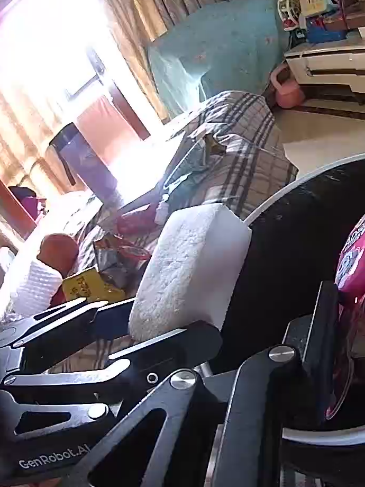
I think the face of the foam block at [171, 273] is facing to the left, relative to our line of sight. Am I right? yep
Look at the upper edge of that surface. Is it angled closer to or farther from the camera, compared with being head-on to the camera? farther from the camera
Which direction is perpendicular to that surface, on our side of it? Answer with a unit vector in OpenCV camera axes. [-0.70, -0.49, -0.53]
